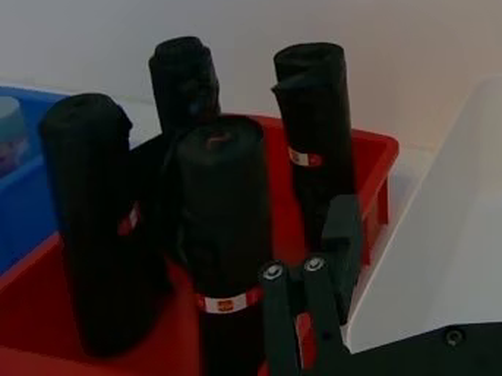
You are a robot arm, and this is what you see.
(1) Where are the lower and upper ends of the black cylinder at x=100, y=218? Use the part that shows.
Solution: x=123, y=351 and x=78, y=95
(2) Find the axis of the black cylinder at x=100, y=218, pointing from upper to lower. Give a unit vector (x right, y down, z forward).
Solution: (0.08, 0.80, 0.60)
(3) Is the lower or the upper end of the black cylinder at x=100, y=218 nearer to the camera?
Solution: The upper end
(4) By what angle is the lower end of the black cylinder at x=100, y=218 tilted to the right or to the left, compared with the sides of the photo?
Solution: 10 degrees to the right
